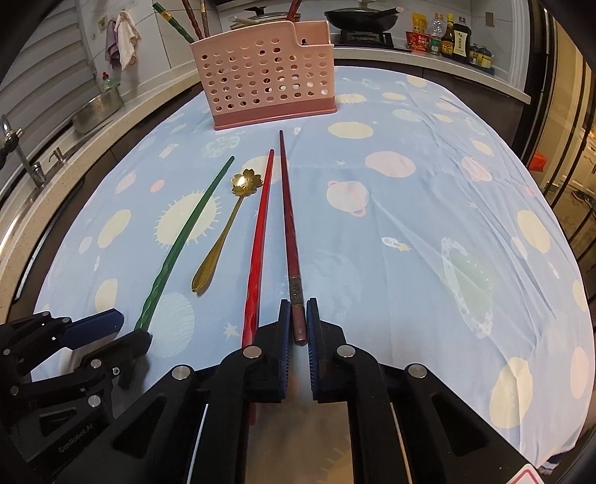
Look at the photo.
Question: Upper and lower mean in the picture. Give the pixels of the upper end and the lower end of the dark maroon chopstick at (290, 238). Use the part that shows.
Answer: (281, 130) and (301, 346)

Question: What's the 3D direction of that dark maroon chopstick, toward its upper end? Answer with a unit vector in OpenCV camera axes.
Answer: x=-0.09, y=-0.77, z=0.63

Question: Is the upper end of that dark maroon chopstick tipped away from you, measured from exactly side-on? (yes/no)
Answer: Yes

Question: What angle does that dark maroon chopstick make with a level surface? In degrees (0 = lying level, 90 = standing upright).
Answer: 1°

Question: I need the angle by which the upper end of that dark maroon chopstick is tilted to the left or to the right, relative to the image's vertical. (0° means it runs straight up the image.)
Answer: 5° left

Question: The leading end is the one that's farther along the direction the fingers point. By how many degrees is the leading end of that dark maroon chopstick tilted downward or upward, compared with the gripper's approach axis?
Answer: 38° up

